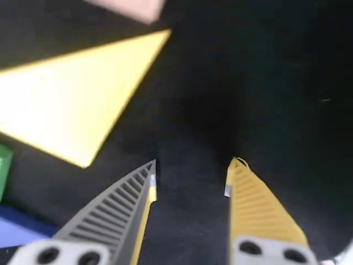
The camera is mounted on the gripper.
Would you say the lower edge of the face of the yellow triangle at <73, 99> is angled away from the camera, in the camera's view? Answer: Yes
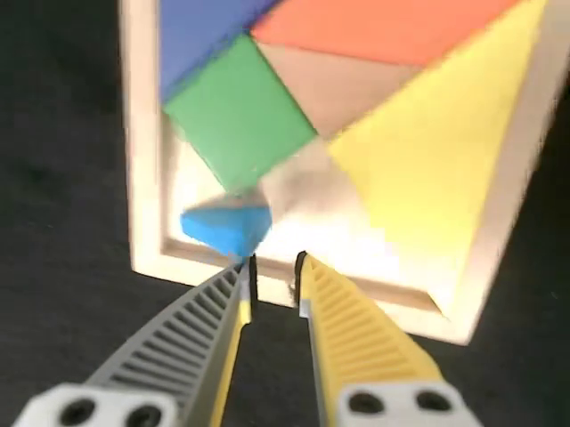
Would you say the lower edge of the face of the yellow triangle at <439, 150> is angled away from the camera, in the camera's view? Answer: Yes
